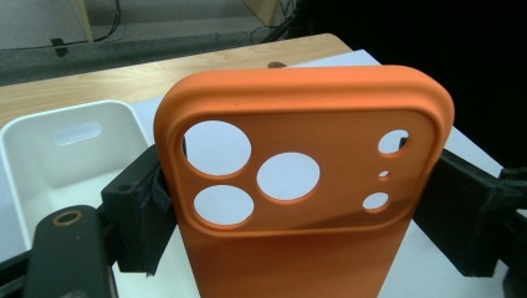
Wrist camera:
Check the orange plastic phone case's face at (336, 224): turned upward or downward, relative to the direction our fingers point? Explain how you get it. Normal (right, down, forward): (0.04, 0.50, -0.87)
Fingers: (0.00, -0.30, 0.95)
Result: Downward
